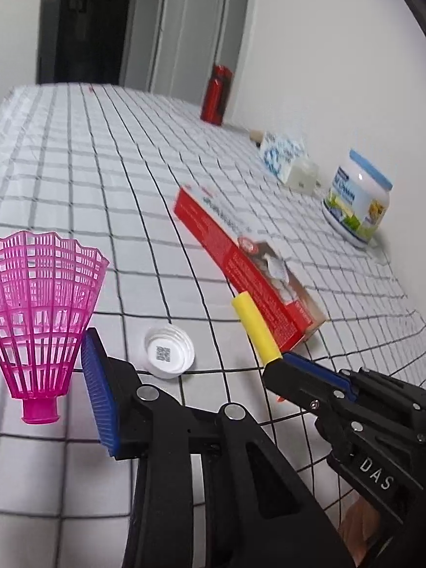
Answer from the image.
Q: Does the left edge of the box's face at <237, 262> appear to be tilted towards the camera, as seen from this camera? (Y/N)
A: N
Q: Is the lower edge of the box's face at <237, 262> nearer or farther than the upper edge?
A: farther
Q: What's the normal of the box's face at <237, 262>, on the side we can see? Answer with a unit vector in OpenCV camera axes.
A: [-0.71, 0.17, -0.68]
